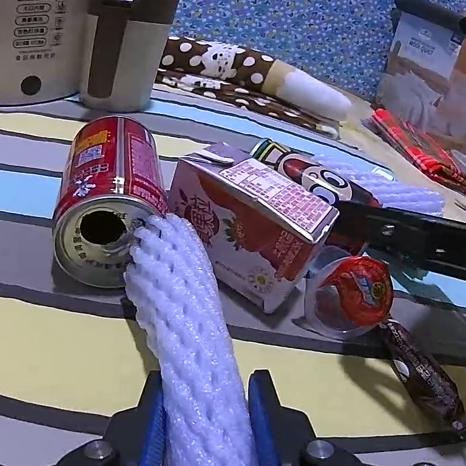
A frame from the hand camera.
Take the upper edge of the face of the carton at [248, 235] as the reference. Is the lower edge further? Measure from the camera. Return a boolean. true
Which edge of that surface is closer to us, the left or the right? the right edge
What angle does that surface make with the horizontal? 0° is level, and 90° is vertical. 89 degrees
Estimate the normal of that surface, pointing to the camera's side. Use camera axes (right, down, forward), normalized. (-0.48, 0.39, -0.79)
